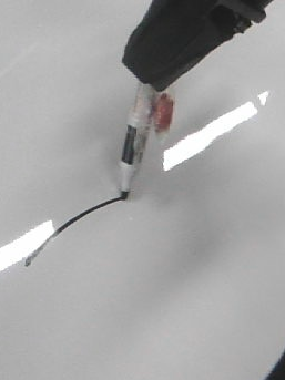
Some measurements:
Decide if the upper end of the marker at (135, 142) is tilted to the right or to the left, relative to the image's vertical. to the right
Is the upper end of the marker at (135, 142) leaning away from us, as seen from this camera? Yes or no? no
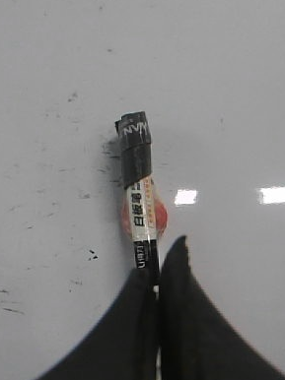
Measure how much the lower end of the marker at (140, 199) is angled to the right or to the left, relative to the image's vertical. 6° to the right
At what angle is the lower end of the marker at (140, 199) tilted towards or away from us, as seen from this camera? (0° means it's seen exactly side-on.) 5° towards us
